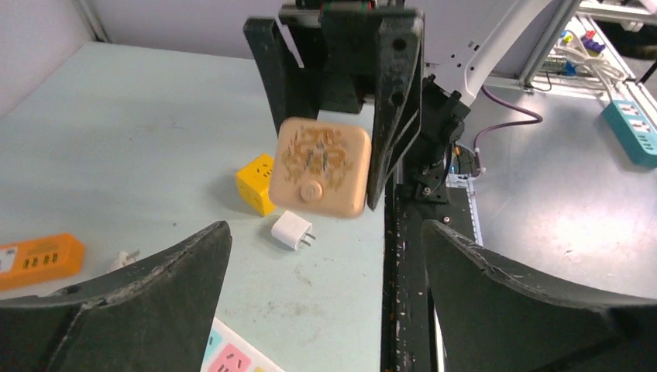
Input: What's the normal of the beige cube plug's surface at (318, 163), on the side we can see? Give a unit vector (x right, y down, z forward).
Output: [-0.17, -0.12, -0.98]
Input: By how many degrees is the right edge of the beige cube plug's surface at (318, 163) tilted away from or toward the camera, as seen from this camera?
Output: Toward the camera by 12 degrees
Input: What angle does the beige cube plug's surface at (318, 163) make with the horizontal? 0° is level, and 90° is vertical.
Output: 33 degrees
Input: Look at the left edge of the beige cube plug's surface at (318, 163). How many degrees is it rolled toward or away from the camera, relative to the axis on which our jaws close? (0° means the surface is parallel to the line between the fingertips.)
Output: Away from the camera by 10 degrees
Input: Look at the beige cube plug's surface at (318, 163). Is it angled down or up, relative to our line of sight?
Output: Up
